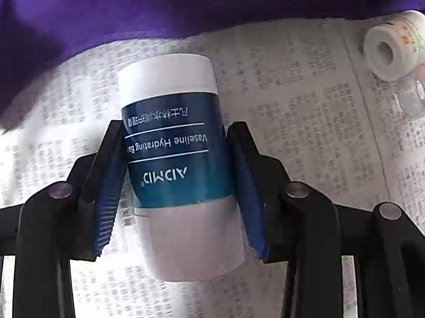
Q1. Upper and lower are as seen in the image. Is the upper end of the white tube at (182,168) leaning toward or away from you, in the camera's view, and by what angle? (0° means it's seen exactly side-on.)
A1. toward me by 7 degrees

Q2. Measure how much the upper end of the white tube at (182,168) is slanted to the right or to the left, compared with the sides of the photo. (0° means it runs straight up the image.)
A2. to the left by 7 degrees

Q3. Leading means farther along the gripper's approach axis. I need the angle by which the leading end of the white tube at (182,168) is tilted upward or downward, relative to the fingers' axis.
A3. upward by 59 degrees

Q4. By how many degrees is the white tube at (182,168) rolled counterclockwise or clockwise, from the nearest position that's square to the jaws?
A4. counterclockwise by 8 degrees

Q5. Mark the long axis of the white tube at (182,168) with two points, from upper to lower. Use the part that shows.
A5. (169,54) and (196,280)

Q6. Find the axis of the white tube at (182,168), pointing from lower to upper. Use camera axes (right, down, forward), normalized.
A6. x=-0.13, y=-0.99, z=-0.09

